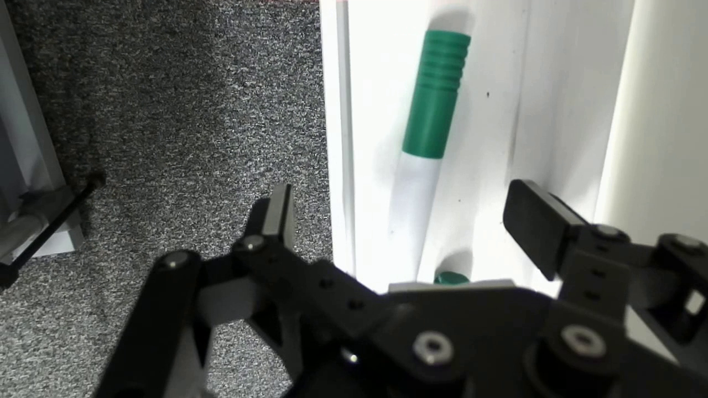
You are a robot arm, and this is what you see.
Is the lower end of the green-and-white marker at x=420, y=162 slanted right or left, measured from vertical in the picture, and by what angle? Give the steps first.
Ends: lower x=396, y=283; upper x=447, y=31
Result: Left by 11°
